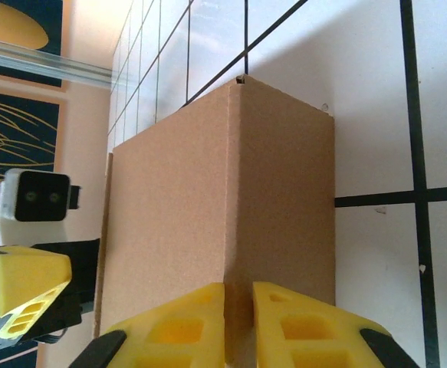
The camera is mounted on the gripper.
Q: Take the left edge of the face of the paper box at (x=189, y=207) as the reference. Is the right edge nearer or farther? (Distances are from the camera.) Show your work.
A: Normal (right, down, forward): x=-0.83, y=-0.08, z=-0.56
Result: Nearer.
